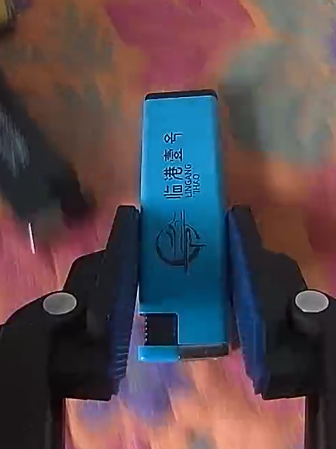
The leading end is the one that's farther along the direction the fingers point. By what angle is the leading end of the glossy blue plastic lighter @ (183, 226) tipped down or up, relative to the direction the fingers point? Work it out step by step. Ends: upper (177, 91); lower (190, 360)
Axis, lower to upper (right, down, forward): [-0.03, -0.96, 0.28]
Fingers: [0.02, -0.50, 0.87]
Result: Up by 44°.
